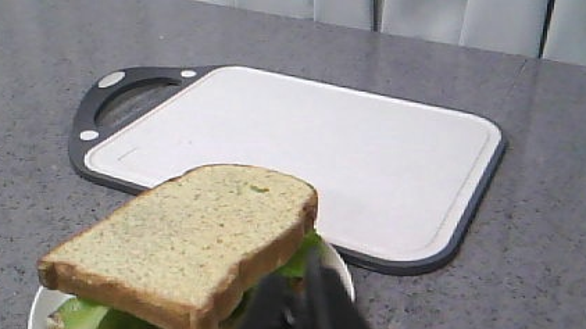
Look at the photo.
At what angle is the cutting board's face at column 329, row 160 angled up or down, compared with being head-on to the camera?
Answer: 59° up
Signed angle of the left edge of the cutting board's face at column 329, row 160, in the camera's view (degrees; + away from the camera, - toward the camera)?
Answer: -4
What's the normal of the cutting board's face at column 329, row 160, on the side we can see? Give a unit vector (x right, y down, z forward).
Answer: [0.00, -0.86, -0.52]
